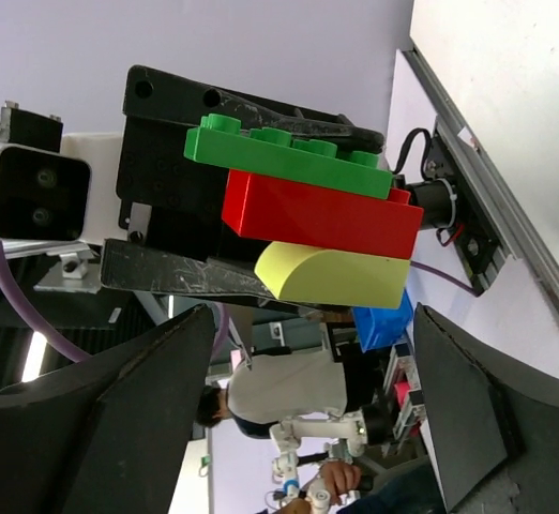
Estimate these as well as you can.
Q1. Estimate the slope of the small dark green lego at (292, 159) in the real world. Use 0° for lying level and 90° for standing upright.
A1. 67°.

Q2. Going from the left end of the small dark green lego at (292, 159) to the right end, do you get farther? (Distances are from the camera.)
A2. Yes.

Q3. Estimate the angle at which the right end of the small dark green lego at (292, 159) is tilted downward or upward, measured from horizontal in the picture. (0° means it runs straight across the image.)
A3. 13° down.

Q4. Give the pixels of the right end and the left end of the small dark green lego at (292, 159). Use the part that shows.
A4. (391, 182) and (187, 134)

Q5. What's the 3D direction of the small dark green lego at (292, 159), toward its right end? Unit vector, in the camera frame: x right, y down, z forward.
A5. x=0.95, y=0.13, z=0.30

